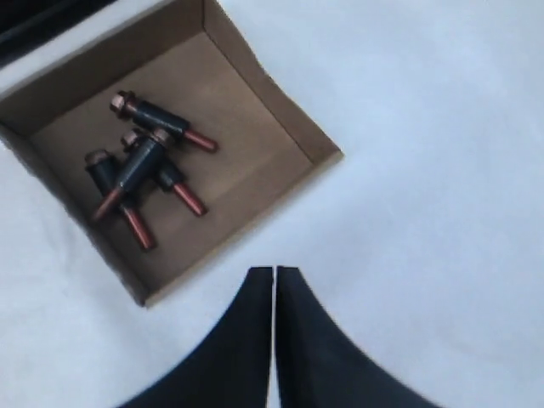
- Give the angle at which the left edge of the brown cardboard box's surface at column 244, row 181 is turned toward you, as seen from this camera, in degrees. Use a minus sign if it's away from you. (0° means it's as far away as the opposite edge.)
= 7
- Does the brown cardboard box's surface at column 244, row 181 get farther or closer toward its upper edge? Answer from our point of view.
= Farther
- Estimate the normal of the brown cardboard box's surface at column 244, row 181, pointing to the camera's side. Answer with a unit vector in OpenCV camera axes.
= (0.18, -0.10, -0.98)
